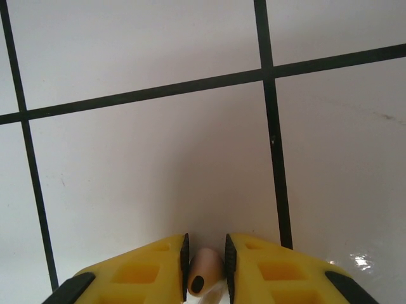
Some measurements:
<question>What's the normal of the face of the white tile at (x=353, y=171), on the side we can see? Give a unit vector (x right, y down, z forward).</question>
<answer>(-0.19, 0.09, -0.98)</answer>
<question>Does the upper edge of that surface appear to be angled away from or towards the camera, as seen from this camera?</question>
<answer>Towards</answer>
